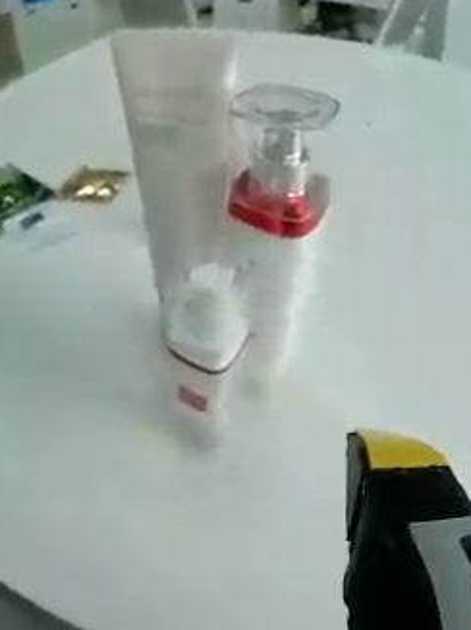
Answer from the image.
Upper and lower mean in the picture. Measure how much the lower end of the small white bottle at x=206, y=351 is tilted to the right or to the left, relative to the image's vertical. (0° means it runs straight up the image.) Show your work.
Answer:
Ends: lower x=201, y=437; upper x=209, y=265
Result: 3 deg to the left
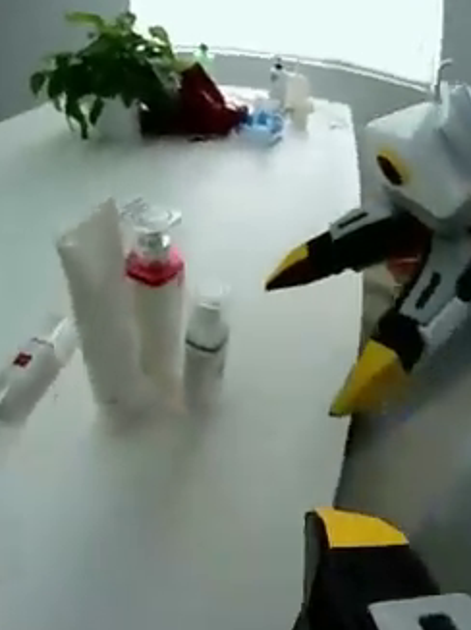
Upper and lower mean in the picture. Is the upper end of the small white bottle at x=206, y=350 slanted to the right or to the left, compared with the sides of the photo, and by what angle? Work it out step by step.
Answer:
Ends: upper x=210, y=289; lower x=199, y=411
Result: 5 deg to the right
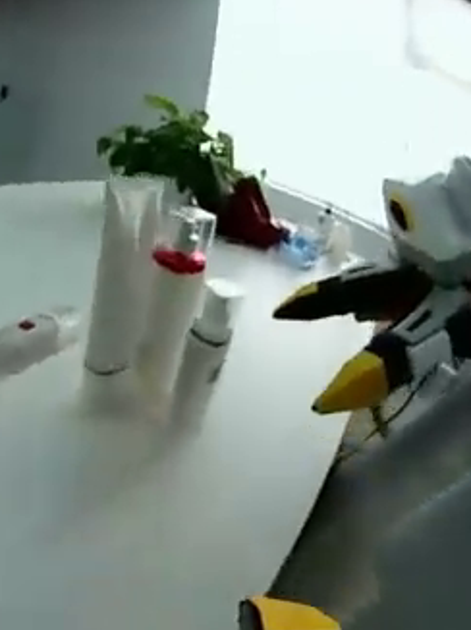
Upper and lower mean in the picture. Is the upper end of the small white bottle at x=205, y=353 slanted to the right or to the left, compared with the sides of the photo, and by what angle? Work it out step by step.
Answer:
Ends: upper x=227, y=280; lower x=180, y=425
Result: 18 deg to the right
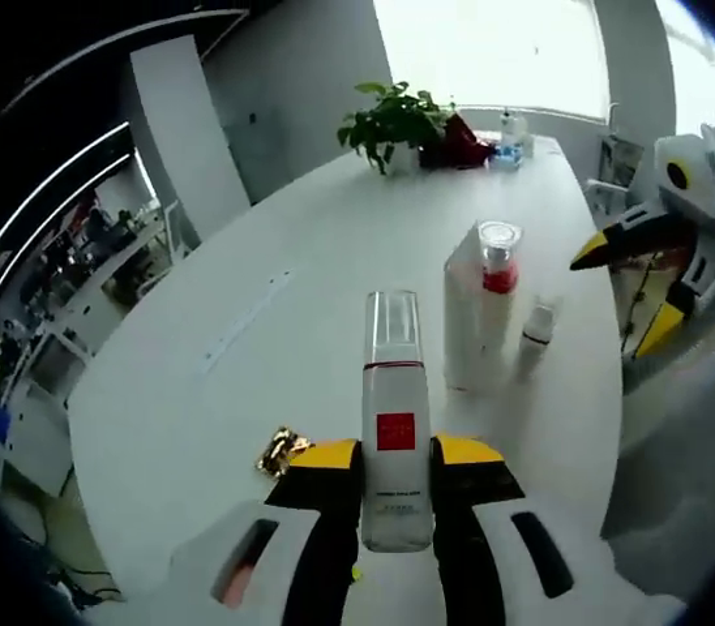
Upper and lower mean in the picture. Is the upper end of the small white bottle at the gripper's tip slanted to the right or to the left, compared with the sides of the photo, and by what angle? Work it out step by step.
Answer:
Ends: upper x=396, y=291; lower x=394, y=552
Result: 0 deg
